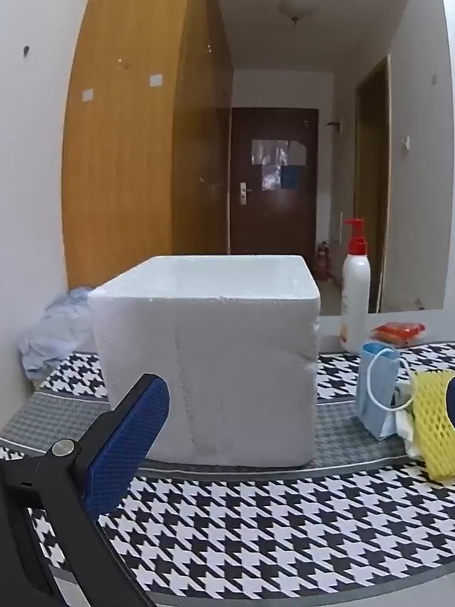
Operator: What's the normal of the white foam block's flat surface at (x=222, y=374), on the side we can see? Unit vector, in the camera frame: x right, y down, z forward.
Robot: (-0.11, 0.31, -0.94)
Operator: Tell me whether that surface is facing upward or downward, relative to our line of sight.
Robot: down
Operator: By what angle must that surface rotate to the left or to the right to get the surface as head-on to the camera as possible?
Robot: turn it right by 8°
